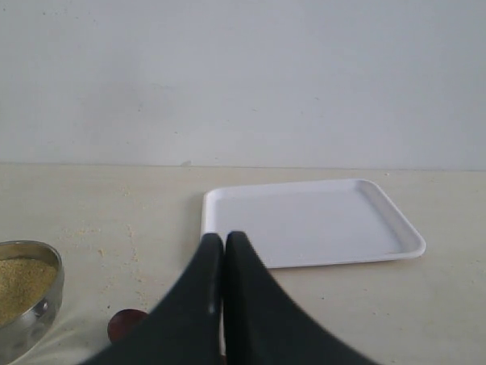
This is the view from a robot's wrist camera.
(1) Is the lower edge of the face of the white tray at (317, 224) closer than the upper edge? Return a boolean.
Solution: true
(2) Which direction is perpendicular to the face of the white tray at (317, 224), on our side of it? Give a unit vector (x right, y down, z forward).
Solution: [-0.04, -0.89, -0.46]
